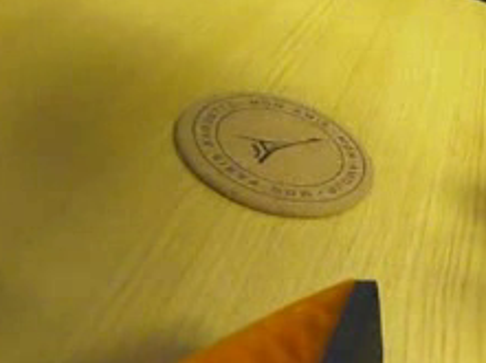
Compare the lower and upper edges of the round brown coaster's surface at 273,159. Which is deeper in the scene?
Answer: The upper edge.
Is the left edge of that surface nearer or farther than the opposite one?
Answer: Nearer.
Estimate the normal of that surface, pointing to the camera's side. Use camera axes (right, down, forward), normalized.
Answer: [0.24, -0.74, -0.63]
